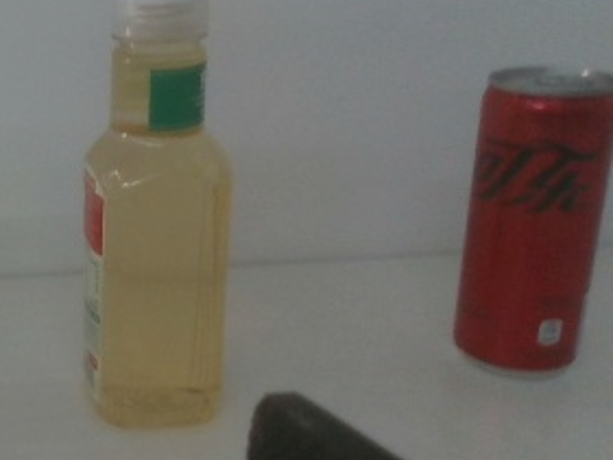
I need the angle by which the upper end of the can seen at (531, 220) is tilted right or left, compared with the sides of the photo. 5° right
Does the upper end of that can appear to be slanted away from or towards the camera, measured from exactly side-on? Towards the camera
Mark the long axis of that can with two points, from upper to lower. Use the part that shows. (545, 68) and (516, 371)
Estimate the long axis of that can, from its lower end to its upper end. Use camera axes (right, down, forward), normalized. x=0.01, y=-0.92, z=-0.39
